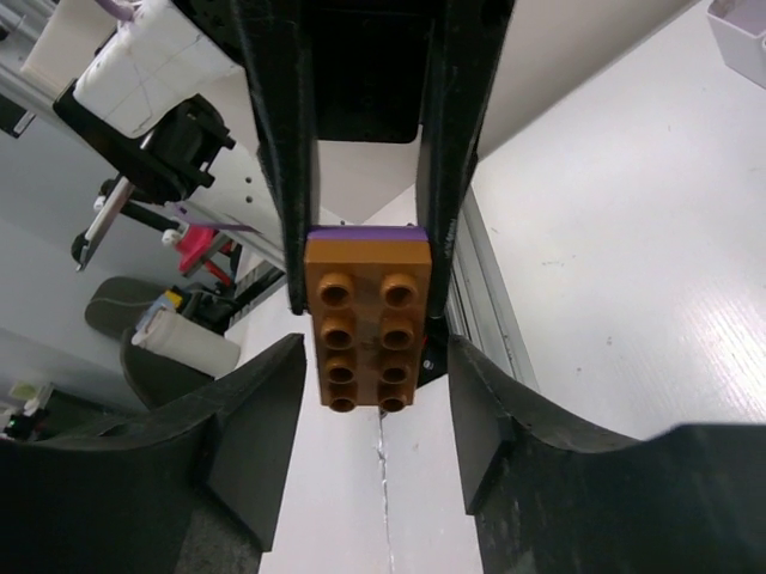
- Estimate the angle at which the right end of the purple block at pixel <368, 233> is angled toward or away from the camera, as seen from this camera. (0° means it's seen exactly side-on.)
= 3° toward.
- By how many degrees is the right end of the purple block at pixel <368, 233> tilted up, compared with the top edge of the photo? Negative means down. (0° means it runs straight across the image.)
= -1
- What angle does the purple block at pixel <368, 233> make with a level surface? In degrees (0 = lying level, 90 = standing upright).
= 42°.
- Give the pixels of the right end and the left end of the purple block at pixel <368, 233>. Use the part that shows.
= <426, 234> and <309, 233>
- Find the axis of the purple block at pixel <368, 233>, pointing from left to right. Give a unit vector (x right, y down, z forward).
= x=1.00, y=0.01, z=-0.01
